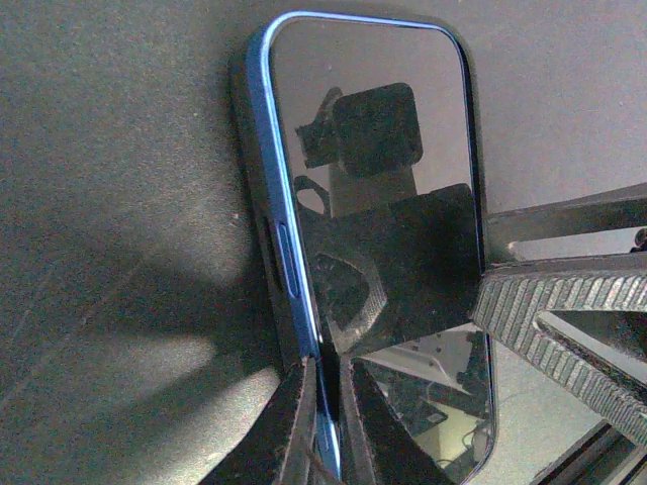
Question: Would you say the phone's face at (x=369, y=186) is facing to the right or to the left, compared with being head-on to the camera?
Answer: right

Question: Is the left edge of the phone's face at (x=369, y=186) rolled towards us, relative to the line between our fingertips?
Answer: yes

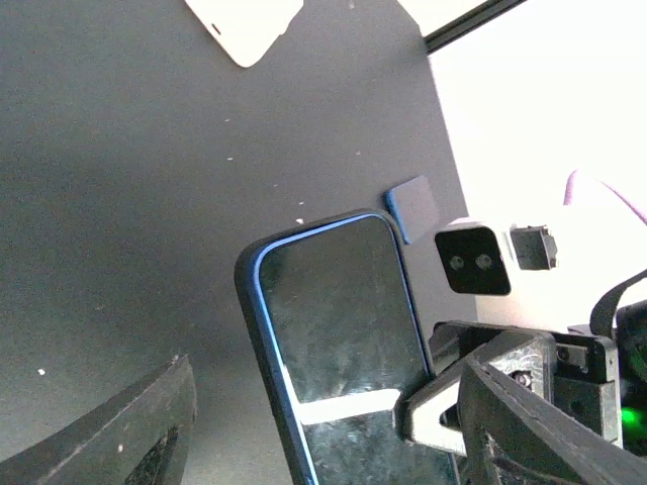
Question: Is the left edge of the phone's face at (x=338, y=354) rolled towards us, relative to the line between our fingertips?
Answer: yes

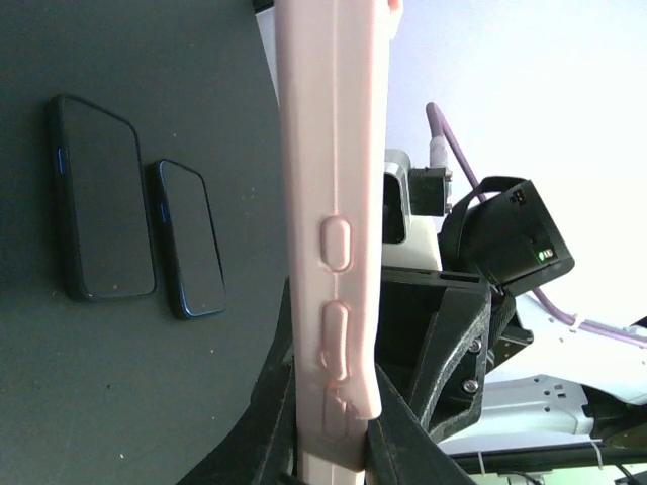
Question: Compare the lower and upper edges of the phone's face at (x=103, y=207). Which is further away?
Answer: upper

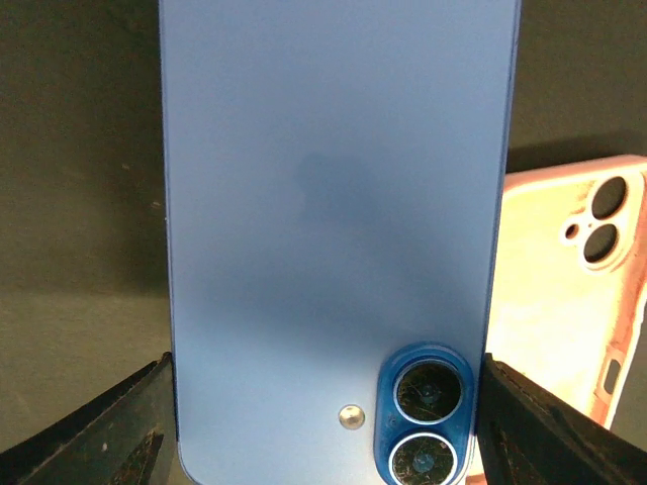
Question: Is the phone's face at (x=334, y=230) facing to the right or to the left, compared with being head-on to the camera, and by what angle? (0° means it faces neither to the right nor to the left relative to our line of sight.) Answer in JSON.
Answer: {"direction": "right", "degrees": 2}

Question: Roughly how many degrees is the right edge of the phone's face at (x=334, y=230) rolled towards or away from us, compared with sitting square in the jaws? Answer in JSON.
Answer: {"direction": "away", "degrees": 1}

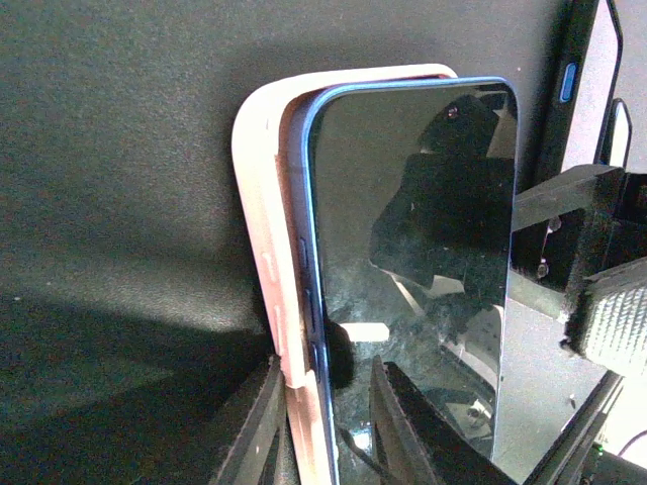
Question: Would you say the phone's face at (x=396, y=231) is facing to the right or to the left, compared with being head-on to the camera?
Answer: right

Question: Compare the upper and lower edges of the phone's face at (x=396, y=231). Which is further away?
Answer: lower

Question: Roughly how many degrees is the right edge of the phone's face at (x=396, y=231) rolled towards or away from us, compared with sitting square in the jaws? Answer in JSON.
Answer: {"direction": "away", "degrees": 35}

